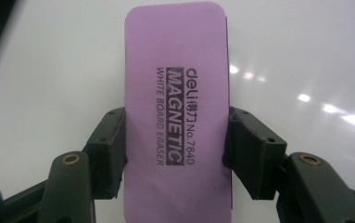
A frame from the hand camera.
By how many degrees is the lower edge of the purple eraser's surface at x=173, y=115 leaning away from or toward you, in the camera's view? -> 2° away
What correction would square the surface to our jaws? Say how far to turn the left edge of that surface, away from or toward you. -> turn it 5° toward me
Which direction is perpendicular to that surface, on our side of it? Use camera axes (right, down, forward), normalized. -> [0.01, 0.02, -1.00]
